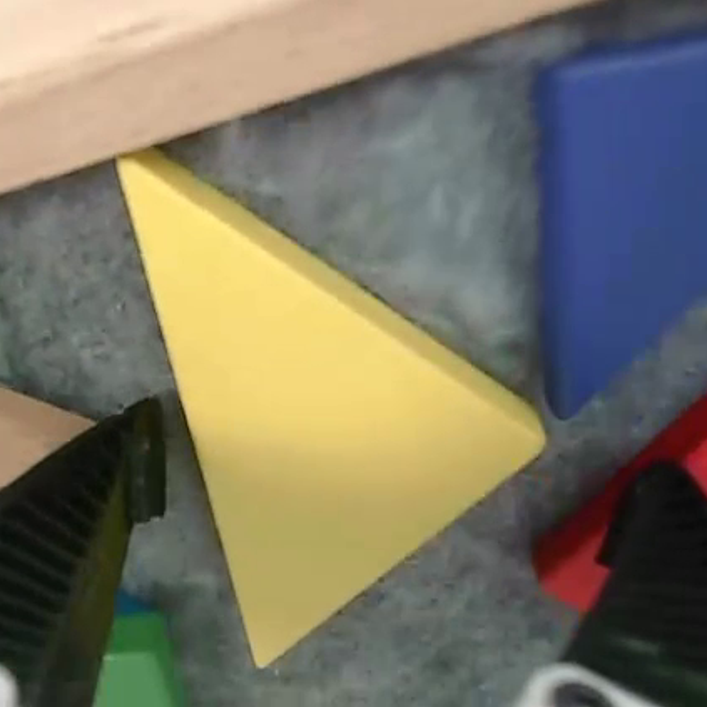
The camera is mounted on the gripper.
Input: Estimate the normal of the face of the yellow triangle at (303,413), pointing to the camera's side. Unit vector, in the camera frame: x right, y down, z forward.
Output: x=0.02, y=0.54, z=-0.84
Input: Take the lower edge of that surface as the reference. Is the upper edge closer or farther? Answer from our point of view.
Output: Closer
